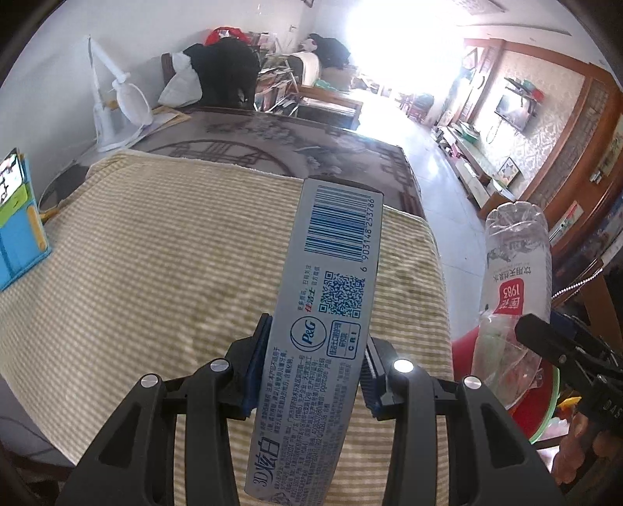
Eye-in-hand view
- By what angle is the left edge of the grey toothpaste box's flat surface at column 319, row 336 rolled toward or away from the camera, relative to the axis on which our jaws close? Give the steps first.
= Normal (right, down, forward): x=0.04, y=-0.28, z=-0.96
Line between the fingertips: x=1.00, y=0.01, z=0.01
Result: 2 degrees toward.
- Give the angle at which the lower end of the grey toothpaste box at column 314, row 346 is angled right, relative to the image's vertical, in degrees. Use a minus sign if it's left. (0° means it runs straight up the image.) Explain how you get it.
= Ends: lower column 278, row 505; upper column 345, row 180
Result: -12
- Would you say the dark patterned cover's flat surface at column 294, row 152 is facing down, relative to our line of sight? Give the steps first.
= Normal (right, down, forward): x=0.19, y=-0.62, z=-0.76
Result: Nope.
